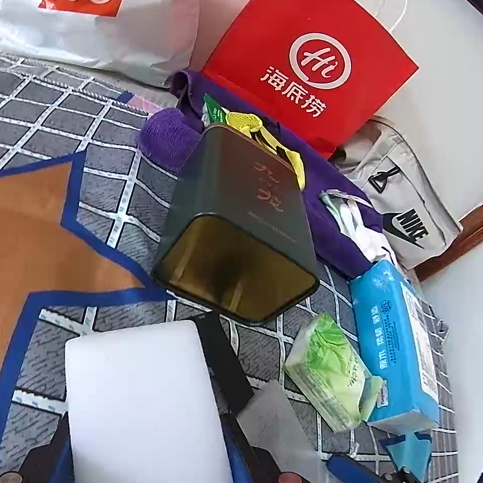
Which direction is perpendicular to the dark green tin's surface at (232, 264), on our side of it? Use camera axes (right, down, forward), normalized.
[-0.04, 0.68, -0.73]
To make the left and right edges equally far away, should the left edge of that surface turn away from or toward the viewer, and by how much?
Turn it 5° toward the viewer.
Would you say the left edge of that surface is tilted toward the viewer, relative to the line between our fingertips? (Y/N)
N
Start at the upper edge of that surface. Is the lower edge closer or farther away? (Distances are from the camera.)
Farther away.
